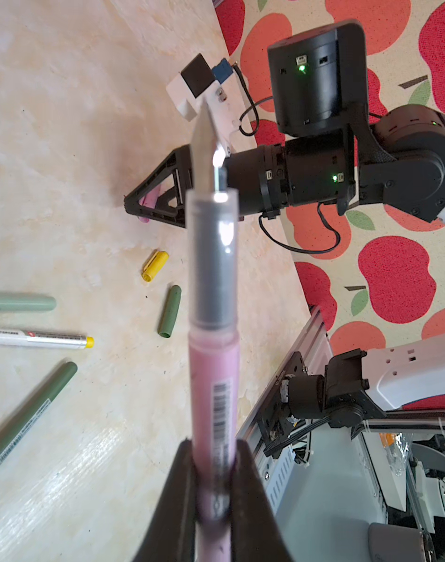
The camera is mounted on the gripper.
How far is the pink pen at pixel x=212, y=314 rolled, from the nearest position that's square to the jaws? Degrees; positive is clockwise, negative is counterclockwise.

-2

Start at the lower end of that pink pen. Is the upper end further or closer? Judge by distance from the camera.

closer

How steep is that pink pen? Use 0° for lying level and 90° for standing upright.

22 degrees

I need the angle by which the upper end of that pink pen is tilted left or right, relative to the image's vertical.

2 degrees left

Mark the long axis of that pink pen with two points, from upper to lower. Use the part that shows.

x=206, y=104 and x=219, y=561

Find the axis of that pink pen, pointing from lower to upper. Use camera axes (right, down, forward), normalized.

[-0.02, -0.94, -0.33]

